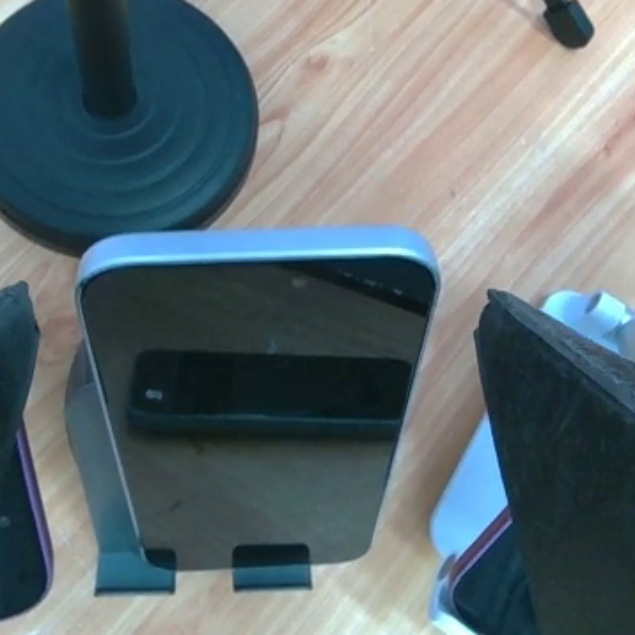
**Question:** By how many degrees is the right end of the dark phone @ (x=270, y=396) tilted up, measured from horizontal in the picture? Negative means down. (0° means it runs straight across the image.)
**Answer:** -2

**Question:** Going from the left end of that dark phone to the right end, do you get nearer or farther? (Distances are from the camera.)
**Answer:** farther

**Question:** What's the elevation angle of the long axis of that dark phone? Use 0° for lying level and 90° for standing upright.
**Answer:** 2°

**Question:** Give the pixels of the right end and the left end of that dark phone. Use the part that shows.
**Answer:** (x=411, y=400) and (x=130, y=392)

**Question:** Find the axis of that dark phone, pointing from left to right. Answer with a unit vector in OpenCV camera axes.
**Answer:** x=0.98, y=0.04, z=0.20

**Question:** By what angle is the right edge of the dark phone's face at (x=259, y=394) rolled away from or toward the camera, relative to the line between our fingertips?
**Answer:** 3° away

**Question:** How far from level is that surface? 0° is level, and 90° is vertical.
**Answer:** 63°

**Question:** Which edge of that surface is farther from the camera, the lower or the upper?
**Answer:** lower

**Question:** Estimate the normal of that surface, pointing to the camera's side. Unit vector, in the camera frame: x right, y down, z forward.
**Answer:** x=0.10, y=0.79, z=-0.61

